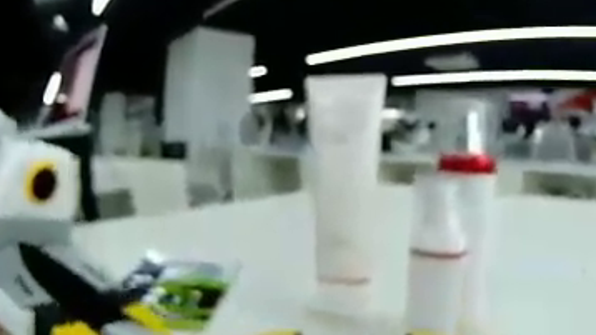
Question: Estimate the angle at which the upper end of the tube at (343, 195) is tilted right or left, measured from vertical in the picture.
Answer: 1 degree left

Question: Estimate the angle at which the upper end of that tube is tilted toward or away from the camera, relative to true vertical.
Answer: 1 degree away

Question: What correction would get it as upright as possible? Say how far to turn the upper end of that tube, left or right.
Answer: turn it 1 degree right

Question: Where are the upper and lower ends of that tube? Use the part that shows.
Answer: (341, 75) and (346, 314)

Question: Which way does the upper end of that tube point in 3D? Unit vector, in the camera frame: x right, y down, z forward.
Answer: x=-0.03, y=-1.00, z=-0.05

